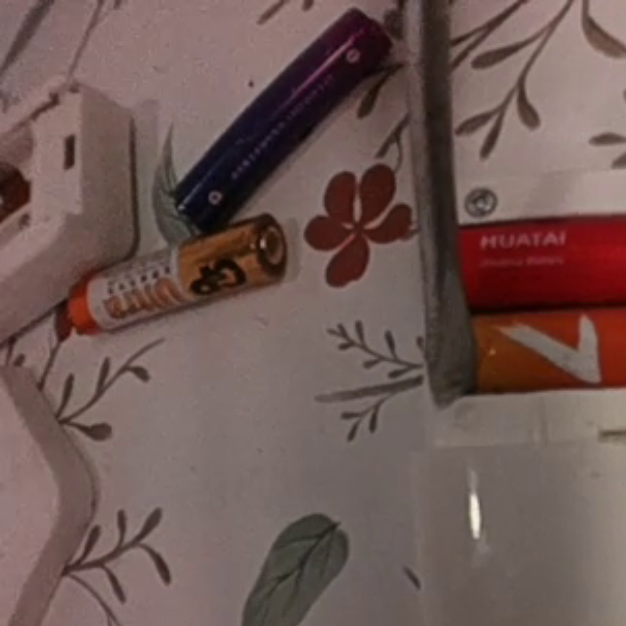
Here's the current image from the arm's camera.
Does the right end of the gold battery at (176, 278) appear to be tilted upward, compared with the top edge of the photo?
Yes
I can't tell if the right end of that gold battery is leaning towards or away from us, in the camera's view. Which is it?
Towards
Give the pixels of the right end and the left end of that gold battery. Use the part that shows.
(286, 244) and (67, 317)
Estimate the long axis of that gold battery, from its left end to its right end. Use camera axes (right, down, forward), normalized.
[0.88, -0.19, -0.43]
